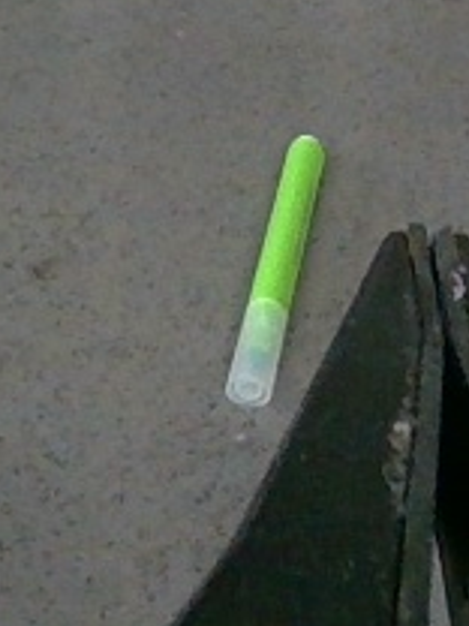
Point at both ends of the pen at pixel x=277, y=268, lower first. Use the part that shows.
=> x=243, y=405 and x=310, y=136
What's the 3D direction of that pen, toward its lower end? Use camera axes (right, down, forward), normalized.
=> (-0.19, 0.68, -0.70)
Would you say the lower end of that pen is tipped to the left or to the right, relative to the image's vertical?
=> Left
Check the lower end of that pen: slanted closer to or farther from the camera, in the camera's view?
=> Closer
